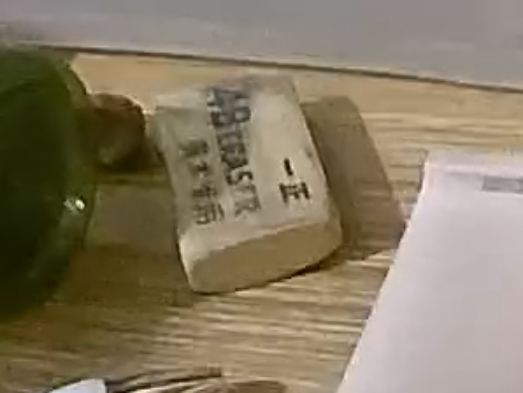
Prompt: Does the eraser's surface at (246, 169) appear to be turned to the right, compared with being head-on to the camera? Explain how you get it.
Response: Normal (right, down, forward): x=-0.15, y=-0.69, z=-0.70
Result: no

